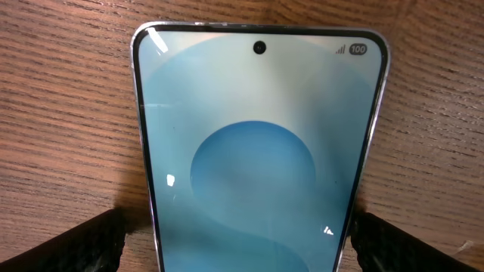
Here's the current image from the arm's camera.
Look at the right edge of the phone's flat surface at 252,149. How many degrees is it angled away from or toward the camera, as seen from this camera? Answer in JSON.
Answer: {"direction": "away", "degrees": 2}
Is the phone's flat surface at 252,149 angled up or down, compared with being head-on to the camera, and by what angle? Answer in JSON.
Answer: {"direction": "down", "degrees": 24}
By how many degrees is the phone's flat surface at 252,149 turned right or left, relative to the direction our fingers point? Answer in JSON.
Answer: {"direction": "none", "degrees": 0}
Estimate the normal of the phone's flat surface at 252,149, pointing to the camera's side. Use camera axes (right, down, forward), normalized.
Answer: x=0.00, y=0.35, z=-0.94
